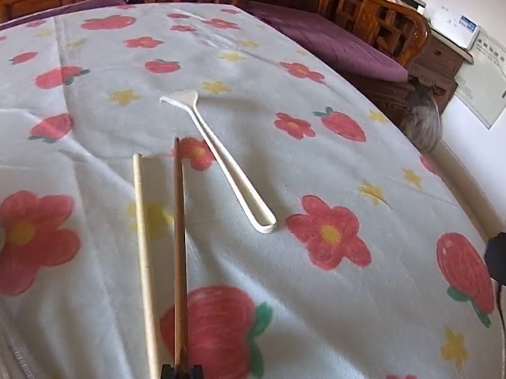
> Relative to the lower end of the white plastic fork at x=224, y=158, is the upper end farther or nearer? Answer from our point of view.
farther
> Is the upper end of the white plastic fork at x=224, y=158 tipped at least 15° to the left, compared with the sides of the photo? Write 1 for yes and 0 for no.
1
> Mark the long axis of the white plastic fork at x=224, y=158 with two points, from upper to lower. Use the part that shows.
x=175, y=87 and x=268, y=232
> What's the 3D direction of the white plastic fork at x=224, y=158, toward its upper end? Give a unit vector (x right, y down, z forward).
(-0.43, -0.71, 0.56)
